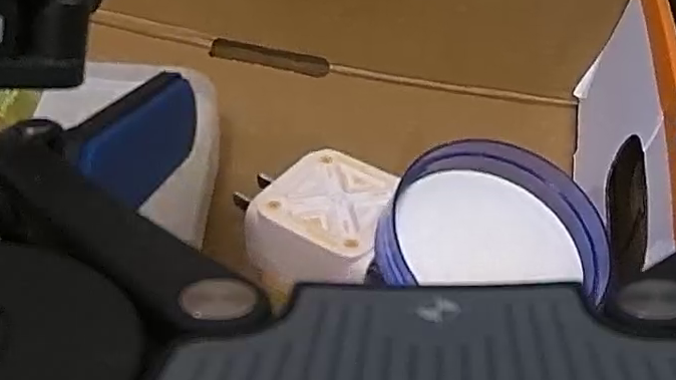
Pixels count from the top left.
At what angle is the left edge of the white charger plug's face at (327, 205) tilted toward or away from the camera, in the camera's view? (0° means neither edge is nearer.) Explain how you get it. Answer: Normal (right, down, forward): x=0.00, y=-0.72, z=-0.70
Result: 1° away
